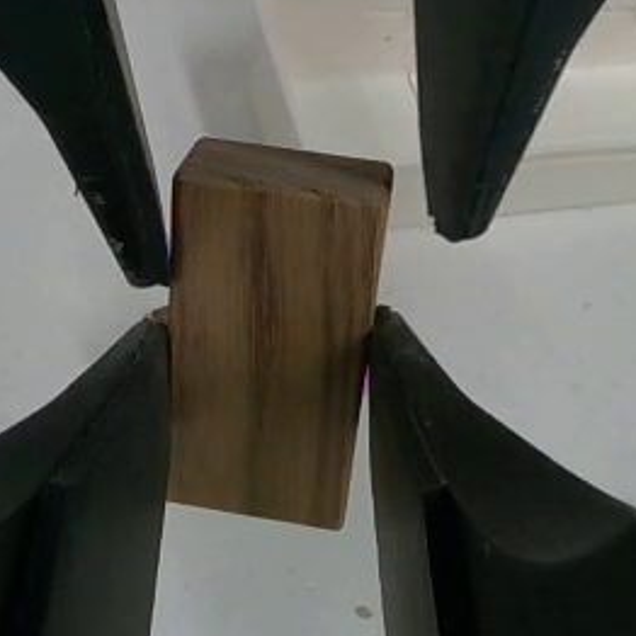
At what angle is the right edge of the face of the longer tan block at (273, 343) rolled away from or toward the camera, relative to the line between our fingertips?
7° toward the camera
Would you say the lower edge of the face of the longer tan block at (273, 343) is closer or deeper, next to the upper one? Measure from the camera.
deeper
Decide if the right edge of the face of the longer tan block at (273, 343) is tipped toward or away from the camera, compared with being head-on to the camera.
toward the camera
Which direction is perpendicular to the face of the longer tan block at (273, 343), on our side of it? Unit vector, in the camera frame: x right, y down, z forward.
x=-0.11, y=0.51, z=-0.85
